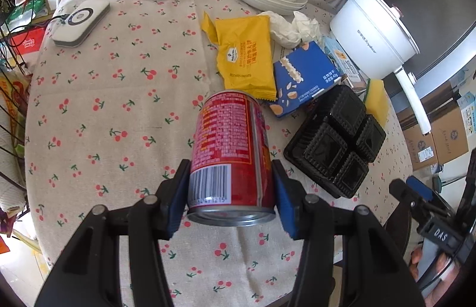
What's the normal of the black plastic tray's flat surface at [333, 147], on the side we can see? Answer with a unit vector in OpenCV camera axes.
(0.11, 0.17, -0.98)
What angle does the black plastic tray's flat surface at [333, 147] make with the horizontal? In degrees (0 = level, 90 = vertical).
27°.
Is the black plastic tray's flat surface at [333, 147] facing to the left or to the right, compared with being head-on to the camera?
To the right.
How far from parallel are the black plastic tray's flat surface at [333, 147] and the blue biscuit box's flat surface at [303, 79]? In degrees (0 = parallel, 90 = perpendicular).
27°.
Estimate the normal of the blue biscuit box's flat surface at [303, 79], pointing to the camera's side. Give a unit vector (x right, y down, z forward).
(-0.34, 0.04, -0.94)
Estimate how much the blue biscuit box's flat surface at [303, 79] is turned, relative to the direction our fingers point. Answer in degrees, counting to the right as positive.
-25
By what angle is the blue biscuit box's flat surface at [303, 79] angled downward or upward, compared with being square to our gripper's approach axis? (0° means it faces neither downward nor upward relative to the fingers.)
Upward by 24°.
